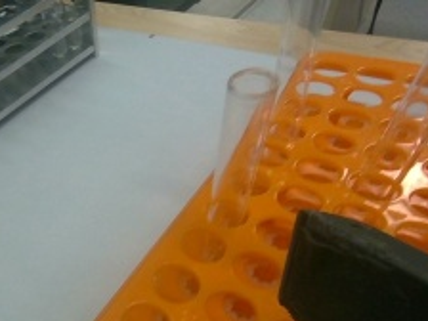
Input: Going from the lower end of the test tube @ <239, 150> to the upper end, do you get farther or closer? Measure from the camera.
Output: closer
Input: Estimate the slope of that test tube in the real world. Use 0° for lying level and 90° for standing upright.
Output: 84°
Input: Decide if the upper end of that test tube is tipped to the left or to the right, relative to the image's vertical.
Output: right
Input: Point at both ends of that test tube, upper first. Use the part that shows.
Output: <255, 67> and <224, 225>
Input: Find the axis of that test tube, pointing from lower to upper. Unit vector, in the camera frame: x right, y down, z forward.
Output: x=0.07, y=-0.71, z=-0.70
